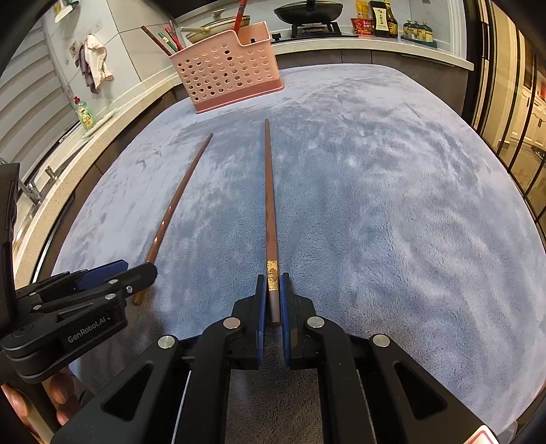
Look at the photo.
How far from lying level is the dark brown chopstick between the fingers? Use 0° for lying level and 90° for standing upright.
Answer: 1°
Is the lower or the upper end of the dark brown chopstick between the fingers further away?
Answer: The upper end
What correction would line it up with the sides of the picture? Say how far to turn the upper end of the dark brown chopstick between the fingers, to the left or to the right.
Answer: Turn it to the right by 2°
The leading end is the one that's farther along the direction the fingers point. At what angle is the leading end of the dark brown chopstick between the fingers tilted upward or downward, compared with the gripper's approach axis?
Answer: Upward by 38°
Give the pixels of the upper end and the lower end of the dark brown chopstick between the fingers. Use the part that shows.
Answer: [267, 119] and [274, 326]
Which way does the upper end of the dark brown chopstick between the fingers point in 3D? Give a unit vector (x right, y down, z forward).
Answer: (-0.04, -0.77, 0.64)
